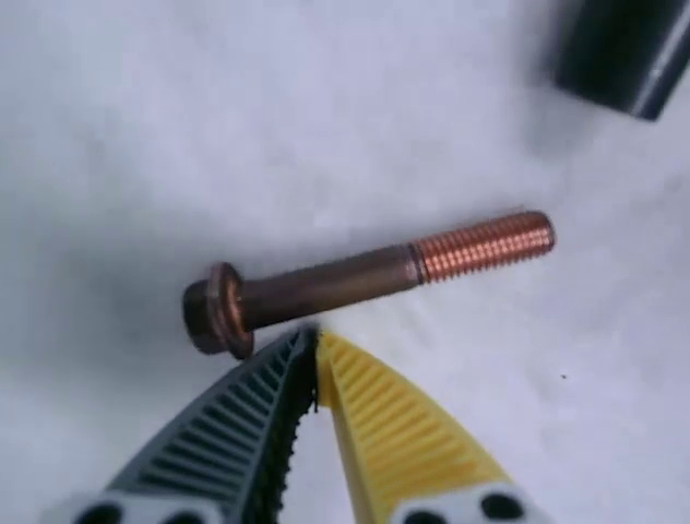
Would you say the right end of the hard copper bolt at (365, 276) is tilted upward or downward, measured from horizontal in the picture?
Upward.

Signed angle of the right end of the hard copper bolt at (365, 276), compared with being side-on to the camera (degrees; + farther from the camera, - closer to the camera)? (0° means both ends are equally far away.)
-5

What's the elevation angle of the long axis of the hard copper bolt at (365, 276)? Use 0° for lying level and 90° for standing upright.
0°.

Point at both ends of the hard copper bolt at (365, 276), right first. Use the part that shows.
(553, 228) and (184, 323)

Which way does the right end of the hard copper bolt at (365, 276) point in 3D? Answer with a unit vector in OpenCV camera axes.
[0.96, -0.25, -0.10]

